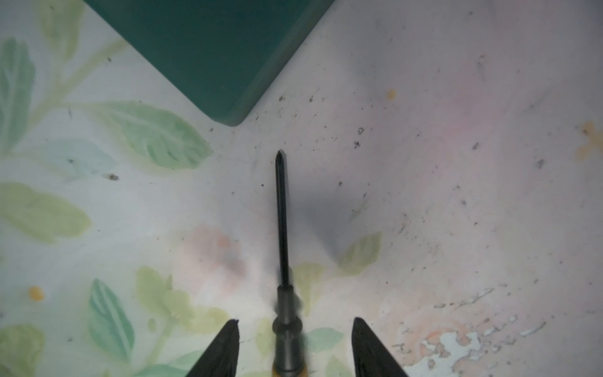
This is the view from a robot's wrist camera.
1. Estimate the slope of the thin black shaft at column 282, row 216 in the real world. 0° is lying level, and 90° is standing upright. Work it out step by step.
Ends: lower column 285, row 285; upper column 279, row 150
Axis, upper to lower (right, down, forward): x=0.03, y=0.99, z=0.14
Up: x=0.08, y=0.16, z=-0.98
Result: 1 degree
